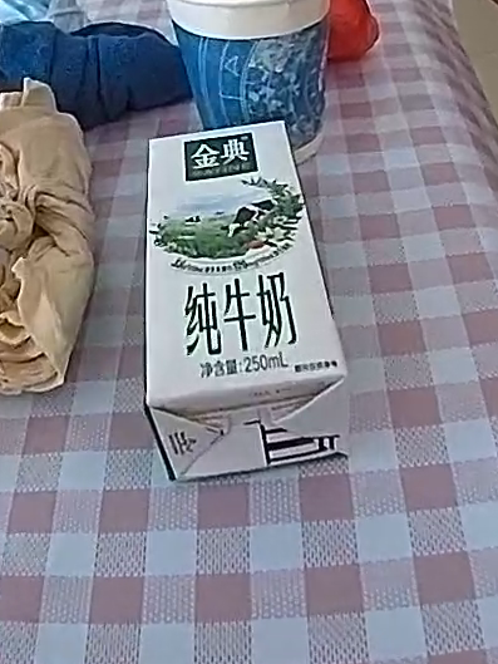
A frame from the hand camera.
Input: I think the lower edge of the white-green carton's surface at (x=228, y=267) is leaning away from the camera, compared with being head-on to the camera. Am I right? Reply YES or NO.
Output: NO
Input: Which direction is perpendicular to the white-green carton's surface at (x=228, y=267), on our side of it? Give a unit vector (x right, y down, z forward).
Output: [-0.11, -0.70, -0.70]
